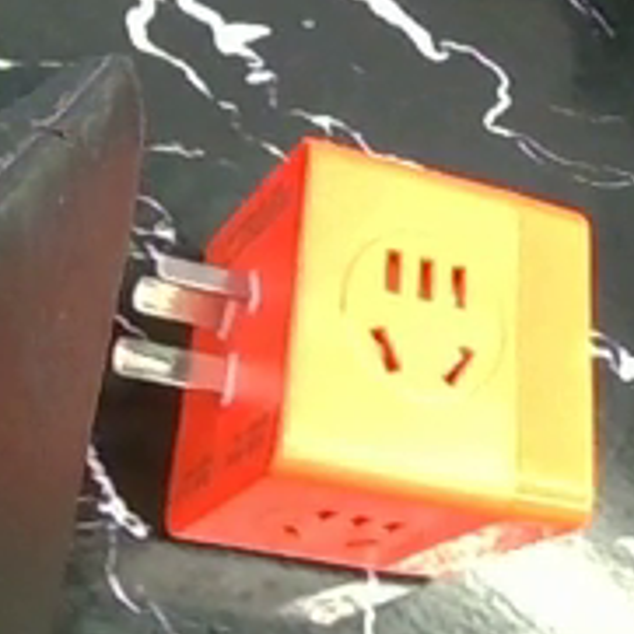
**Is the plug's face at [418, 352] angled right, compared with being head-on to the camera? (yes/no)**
yes

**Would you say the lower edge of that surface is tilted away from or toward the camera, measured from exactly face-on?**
toward

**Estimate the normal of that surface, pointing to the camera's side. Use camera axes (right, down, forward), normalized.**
(0.36, -0.28, -0.89)

